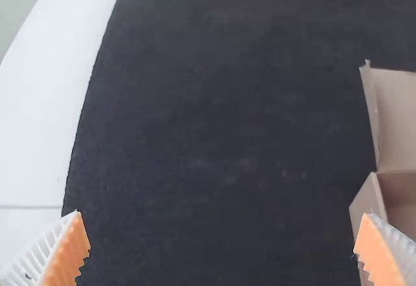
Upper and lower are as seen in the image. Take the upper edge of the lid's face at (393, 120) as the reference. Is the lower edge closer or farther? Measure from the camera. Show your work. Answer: Normal (right, down, forward): x=-0.03, y=-0.39, z=-0.92
Result: Closer.
